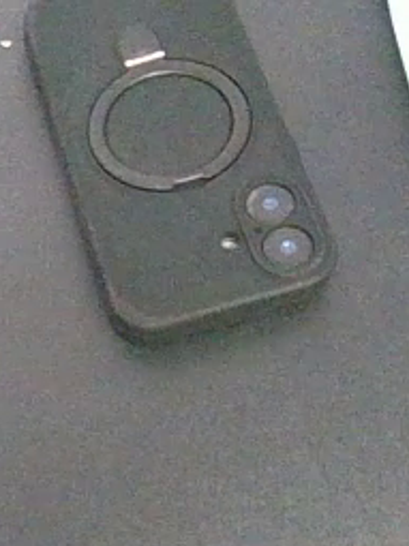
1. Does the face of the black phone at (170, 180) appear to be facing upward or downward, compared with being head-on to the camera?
Up.
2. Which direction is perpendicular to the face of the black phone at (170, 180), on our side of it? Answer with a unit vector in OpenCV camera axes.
x=0.06, y=-0.53, z=-0.85
